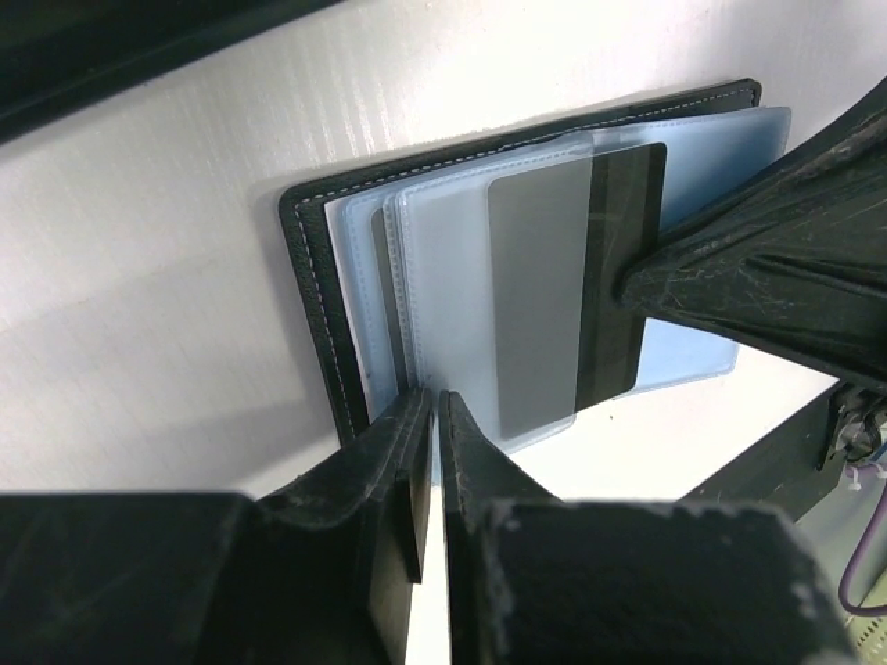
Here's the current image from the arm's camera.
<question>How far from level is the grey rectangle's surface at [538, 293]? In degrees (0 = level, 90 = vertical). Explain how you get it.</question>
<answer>Normal (right, down, forward): [0.43, 0.44, -0.79]
Up: [0.49, 0.42, -0.77]
Result: 4 deg</answer>
